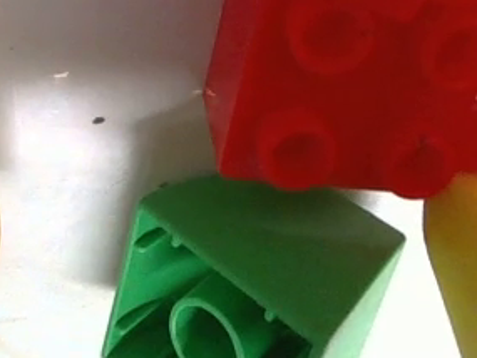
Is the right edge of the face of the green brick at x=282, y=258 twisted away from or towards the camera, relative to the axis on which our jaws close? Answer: away
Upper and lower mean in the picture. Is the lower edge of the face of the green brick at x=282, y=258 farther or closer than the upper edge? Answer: closer
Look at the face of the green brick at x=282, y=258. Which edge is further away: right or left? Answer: right
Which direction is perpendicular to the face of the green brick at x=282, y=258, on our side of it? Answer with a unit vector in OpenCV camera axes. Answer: x=0.23, y=-0.77, z=-0.60
